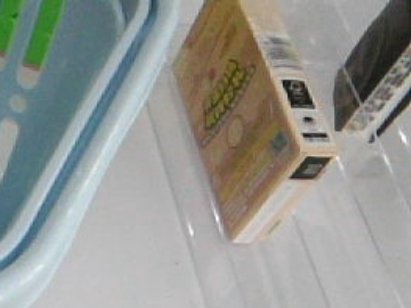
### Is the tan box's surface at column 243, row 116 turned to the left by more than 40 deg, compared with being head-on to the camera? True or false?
True

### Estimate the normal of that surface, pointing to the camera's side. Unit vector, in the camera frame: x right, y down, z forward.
(-0.87, -0.06, -0.49)

